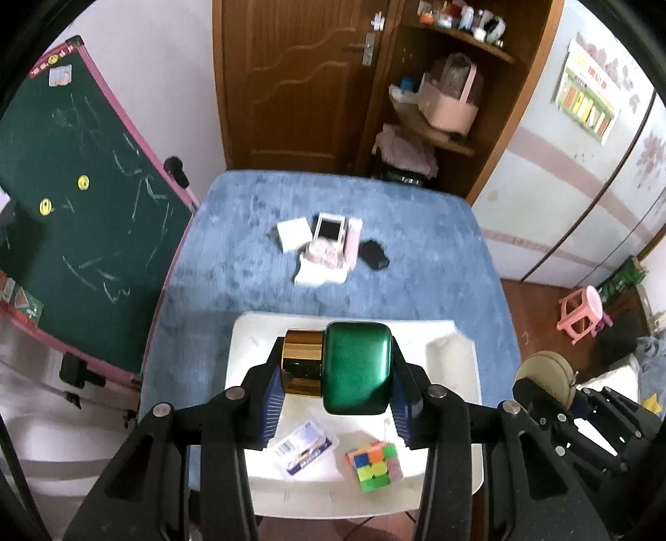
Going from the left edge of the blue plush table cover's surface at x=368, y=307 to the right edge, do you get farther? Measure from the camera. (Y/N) Y
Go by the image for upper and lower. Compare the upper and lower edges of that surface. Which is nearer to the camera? The lower edge.
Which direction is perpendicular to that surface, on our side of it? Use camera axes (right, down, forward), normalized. (0.11, -0.55, -0.83)
